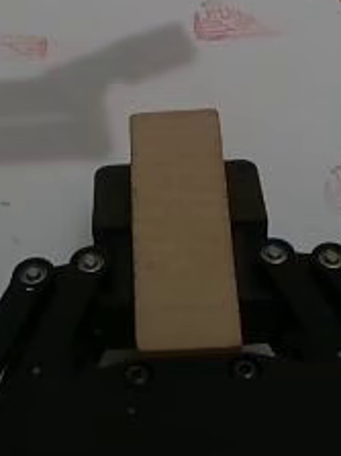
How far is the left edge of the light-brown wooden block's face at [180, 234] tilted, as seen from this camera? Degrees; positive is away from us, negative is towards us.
2
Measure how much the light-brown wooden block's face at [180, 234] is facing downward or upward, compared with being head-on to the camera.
37° up
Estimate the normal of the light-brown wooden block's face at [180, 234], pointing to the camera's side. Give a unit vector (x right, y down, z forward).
x=-0.04, y=-0.60, z=-0.80
